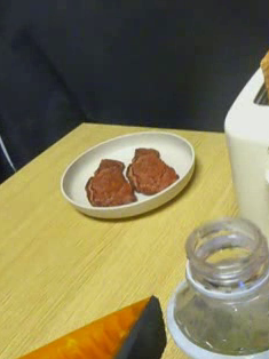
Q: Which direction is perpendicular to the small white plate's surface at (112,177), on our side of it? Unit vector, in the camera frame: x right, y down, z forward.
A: (-0.31, -0.73, -0.60)
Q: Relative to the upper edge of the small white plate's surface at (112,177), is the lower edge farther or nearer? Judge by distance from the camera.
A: Nearer
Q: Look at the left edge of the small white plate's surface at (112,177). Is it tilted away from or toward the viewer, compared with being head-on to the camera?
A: Away
